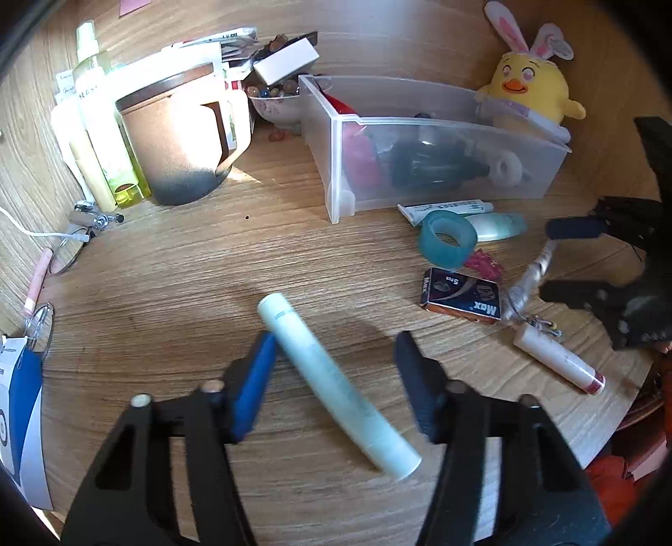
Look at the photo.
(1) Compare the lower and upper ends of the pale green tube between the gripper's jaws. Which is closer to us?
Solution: lower
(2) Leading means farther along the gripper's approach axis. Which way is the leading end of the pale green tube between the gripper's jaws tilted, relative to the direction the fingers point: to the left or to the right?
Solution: left
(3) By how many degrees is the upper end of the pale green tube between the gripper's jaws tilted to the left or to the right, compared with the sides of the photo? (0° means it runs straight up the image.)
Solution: 40° left
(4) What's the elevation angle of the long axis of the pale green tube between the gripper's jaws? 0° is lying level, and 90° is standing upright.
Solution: 1°
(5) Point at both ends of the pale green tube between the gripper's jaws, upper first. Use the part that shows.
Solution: column 265, row 297 and column 411, row 473
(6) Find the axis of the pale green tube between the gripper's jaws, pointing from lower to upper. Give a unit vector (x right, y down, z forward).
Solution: x=-0.62, y=-0.64, z=0.46
